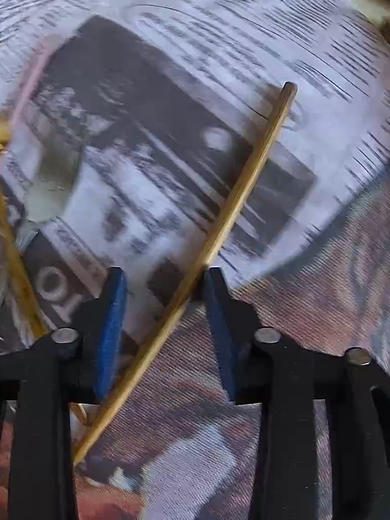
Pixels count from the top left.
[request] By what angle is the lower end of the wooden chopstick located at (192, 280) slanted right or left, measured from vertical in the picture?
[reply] Left by 30 degrees
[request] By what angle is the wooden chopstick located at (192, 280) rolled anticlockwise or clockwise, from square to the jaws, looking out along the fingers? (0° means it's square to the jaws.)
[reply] Clockwise by 33 degrees
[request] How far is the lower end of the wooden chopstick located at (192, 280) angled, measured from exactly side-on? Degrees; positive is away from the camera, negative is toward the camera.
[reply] 0
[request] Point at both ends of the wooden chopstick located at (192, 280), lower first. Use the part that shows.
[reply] (71, 462) and (293, 83)
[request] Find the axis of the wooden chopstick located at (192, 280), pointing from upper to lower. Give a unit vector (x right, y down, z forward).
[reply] x=-0.49, y=0.87, z=-0.07
